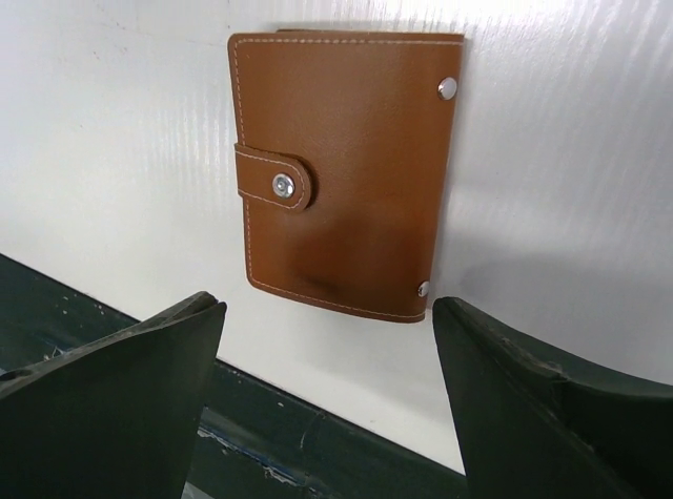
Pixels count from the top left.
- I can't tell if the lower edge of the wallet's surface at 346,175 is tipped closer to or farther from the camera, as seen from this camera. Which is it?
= Farther from the camera
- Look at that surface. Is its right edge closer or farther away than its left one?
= Closer
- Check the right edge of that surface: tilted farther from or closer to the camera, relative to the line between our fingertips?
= Closer to the camera
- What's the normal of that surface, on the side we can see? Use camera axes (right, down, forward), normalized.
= (-0.40, 0.36, -0.84)
